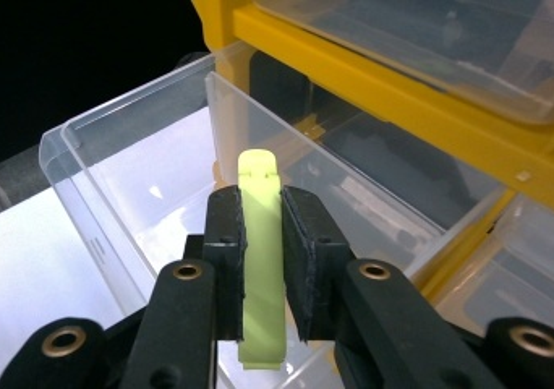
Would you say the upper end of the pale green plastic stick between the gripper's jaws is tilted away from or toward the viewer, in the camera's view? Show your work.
Ends: upper 259,149; lower 270,368
Axis, lower to upper (right, down, forward): x=-0.06, y=-0.93, z=0.36
Result: away
